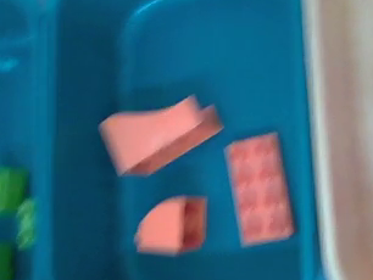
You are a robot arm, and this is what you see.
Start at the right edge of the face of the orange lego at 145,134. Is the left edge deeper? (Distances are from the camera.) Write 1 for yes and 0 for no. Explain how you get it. Normal (right, down, forward): x=-0.48, y=-0.09, z=-0.87
Result: 1
